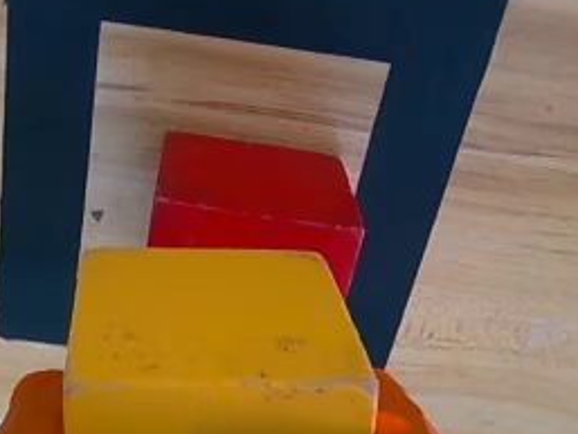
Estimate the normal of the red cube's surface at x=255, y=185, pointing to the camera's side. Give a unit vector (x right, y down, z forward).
(0.19, -0.90, -0.39)
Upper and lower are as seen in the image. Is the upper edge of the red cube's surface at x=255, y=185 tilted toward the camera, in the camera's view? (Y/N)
N
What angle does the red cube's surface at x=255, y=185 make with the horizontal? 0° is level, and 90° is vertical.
90°
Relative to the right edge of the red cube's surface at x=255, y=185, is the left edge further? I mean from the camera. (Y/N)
N
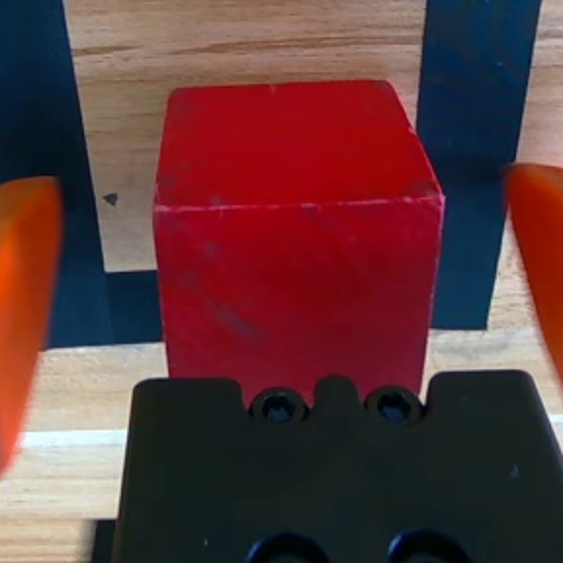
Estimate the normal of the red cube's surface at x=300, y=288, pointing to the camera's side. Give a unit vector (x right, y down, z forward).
(0.05, 0.63, -0.77)
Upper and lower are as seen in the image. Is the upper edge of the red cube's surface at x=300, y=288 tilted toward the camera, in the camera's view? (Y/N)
Y
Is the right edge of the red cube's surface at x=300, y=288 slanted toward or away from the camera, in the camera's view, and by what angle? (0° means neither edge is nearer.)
5° away
